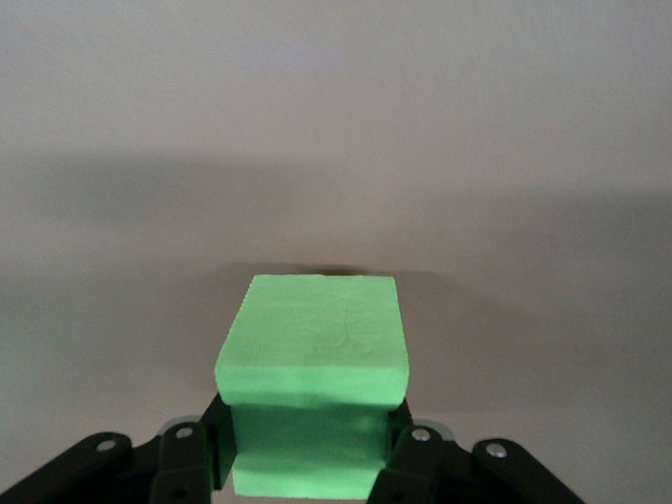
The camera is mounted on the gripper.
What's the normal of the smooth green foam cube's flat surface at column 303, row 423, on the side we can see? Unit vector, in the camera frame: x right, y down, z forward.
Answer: [-0.03, 0.36, -0.93]
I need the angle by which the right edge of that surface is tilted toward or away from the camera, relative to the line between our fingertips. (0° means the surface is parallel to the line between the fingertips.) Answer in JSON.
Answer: {"direction": "toward", "degrees": 2}
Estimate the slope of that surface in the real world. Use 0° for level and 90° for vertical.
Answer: 3 degrees.
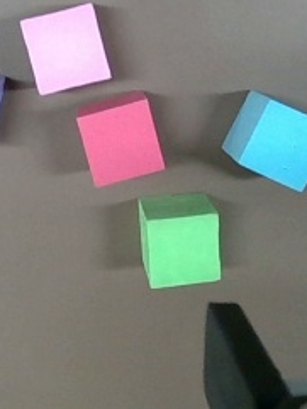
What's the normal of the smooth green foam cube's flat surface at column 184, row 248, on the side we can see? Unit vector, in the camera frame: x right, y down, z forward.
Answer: [0.12, 0.29, -0.95]
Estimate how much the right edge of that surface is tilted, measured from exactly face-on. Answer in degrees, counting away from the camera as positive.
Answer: 10
